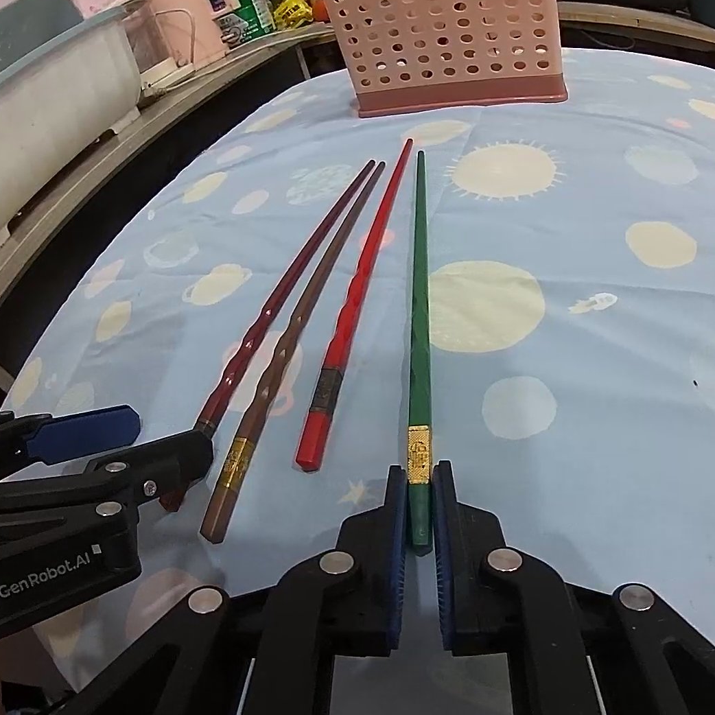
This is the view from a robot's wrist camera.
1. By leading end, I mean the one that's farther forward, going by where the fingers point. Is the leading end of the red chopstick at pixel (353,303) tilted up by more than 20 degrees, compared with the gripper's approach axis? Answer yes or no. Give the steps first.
Ends: upper (410,139); lower (305,470)
Axis, lower to upper (right, down, forward): x=0.21, y=-0.80, z=0.57
Fingers: x=0.14, y=-0.22, z=0.97
Result: Yes.
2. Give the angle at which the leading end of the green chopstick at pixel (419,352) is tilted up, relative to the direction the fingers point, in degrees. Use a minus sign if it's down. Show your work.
Ends: upper (420,151); lower (419,553)
Axis, lower to upper (right, down, forward): x=0.09, y=-0.78, z=0.62
Fingers: x=0.14, y=-0.22, z=0.97
Result: 39
